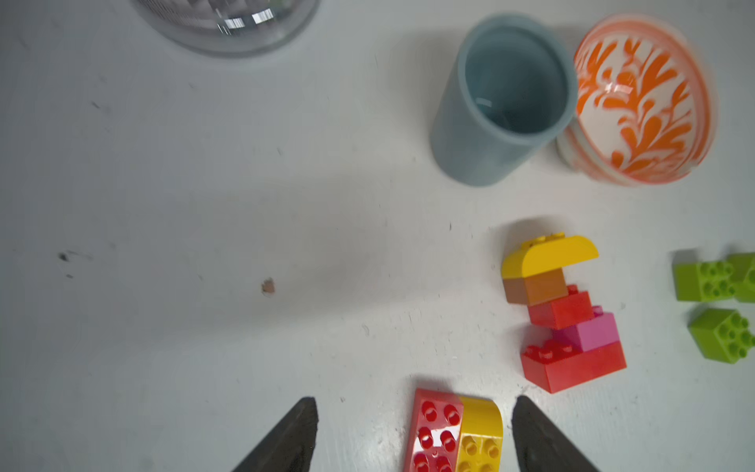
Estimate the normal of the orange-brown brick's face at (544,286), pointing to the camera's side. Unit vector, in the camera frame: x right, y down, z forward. [-0.06, -0.16, -0.99]
